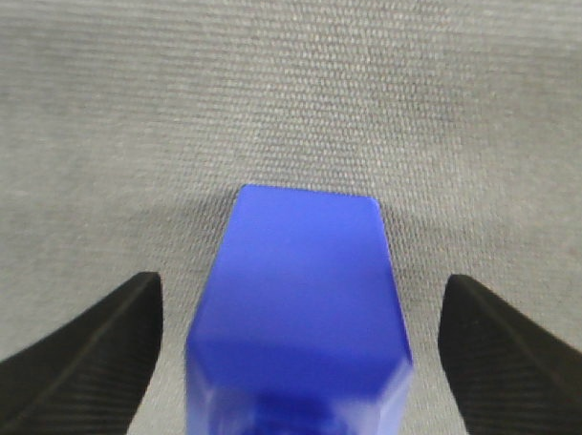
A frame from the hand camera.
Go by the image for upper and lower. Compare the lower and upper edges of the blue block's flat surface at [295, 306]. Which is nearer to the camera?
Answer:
Lower
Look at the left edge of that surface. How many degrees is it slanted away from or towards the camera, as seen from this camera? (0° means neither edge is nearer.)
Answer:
Towards by 5 degrees
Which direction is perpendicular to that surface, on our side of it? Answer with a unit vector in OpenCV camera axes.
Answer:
[0.06, -0.83, -0.56]
